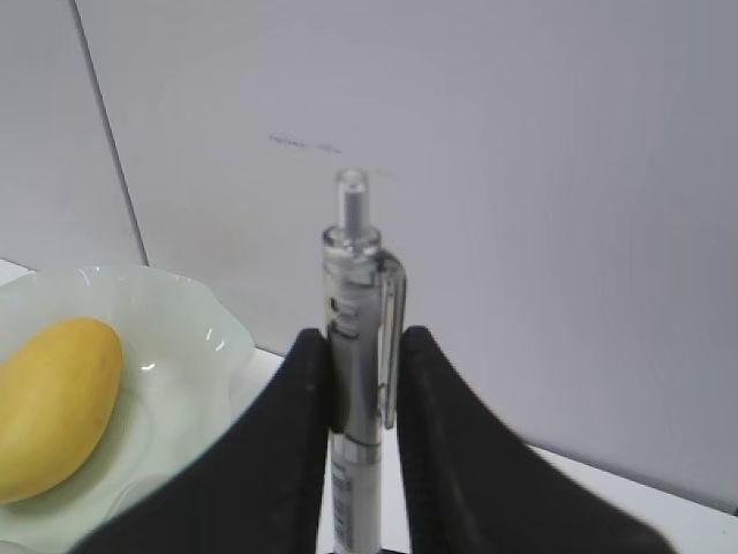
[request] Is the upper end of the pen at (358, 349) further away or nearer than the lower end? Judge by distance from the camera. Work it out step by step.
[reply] Ends: upper (353, 169); lower (362, 553)
Axis, lower to upper (right, down, forward): x=-0.01, y=-0.91, z=-0.42
Result: Nearer
